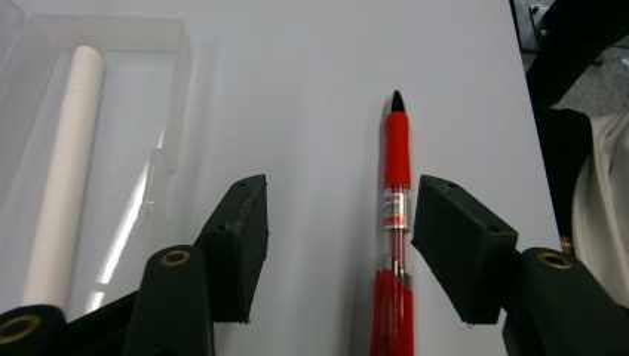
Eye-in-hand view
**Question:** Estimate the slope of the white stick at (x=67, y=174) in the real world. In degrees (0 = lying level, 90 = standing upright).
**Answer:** 1 degree.

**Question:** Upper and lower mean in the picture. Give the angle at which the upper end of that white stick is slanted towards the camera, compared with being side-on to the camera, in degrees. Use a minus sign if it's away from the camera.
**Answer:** -26

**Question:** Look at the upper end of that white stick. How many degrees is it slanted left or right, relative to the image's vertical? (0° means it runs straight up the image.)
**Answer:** 10 degrees right.

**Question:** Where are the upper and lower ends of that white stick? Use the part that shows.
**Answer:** (x=88, y=47) and (x=43, y=309)

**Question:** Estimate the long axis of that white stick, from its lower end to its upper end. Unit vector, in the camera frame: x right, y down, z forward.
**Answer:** x=-0.14, y=-0.91, z=0.38

